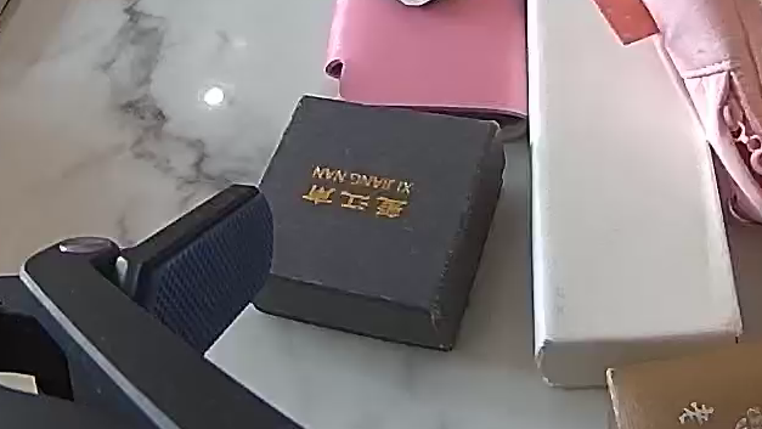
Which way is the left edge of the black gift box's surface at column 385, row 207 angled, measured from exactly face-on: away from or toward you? Away
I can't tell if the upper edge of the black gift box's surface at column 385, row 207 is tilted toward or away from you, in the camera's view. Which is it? Away
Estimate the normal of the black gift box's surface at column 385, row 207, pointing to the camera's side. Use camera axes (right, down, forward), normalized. (-0.20, -0.54, -0.81)
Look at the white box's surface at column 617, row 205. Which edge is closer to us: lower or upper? Lower
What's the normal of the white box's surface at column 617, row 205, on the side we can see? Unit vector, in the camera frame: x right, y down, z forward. (-0.19, -0.56, -0.81)
